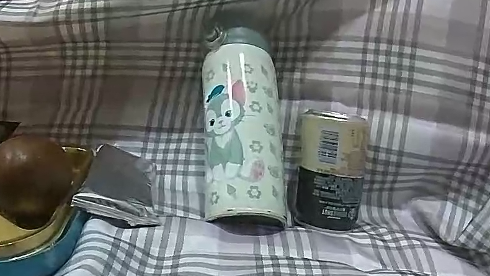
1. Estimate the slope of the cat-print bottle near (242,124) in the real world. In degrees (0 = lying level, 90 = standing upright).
48°.
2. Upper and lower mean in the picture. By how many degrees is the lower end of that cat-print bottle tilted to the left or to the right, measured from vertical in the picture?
To the right by 3°.
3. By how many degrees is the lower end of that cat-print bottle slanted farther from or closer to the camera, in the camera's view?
Closer to the camera by 28°.
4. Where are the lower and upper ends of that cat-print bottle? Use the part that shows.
(245,225) and (235,25)
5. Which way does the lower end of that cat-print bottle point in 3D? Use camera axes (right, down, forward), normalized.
(0.02, 0.90, -0.43)
